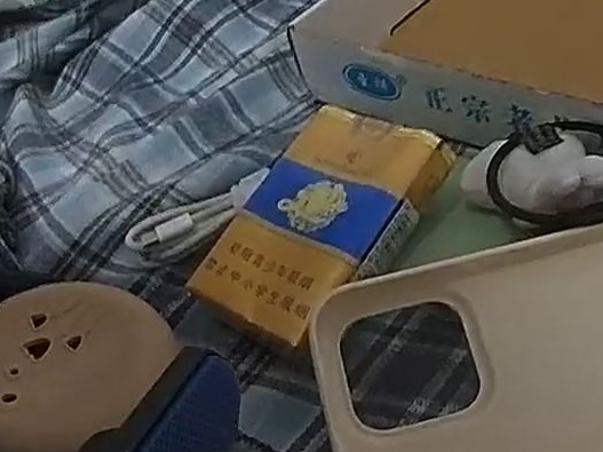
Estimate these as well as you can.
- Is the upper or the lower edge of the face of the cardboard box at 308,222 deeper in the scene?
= upper
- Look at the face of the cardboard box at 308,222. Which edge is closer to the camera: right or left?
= right
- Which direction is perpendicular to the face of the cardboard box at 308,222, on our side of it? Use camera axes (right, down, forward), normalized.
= (-0.39, -0.59, -0.71)
